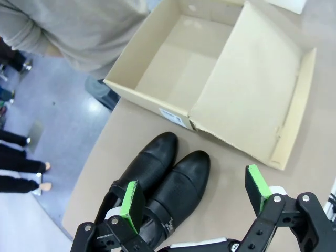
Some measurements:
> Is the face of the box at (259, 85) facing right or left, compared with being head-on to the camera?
Right
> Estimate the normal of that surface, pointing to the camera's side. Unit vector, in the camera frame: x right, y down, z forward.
x=0.26, y=0.06, z=-0.96
